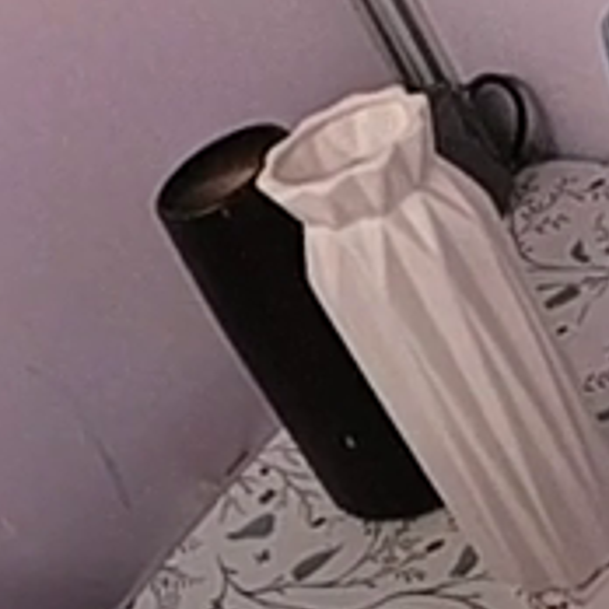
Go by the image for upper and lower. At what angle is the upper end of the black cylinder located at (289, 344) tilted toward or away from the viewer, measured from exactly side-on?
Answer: Toward by 29°.
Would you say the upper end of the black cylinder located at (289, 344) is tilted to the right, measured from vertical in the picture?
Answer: No.
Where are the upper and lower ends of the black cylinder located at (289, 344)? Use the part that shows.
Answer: (179, 161) and (397, 528)
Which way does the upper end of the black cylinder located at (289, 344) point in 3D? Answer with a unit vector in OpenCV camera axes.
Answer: (-0.44, -0.78, -0.45)
